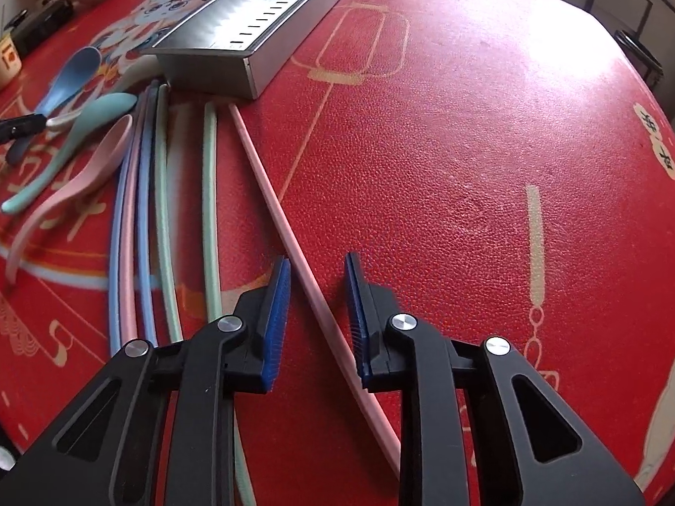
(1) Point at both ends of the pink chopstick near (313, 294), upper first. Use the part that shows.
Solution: (232, 104) and (405, 473)
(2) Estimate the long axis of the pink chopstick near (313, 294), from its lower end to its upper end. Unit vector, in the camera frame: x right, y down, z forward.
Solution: (-0.44, -0.84, 0.32)
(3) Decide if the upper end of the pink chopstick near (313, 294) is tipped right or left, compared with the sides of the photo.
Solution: left
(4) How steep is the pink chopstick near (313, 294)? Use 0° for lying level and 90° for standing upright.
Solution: 0°
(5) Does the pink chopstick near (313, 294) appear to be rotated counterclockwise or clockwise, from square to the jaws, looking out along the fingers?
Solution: counterclockwise
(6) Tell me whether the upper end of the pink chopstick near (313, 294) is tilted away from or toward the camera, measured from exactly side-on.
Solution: away
